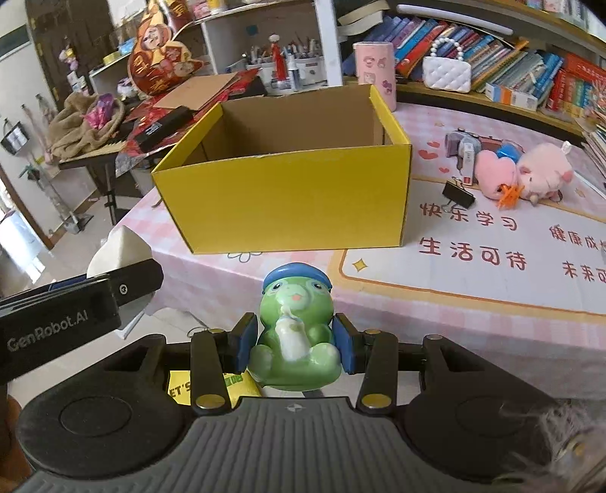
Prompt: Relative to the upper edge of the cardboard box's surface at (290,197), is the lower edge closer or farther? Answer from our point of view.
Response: Farther

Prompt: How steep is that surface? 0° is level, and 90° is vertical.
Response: 90°

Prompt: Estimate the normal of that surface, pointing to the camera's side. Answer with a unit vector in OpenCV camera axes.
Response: (-0.05, 0.73, -0.68)

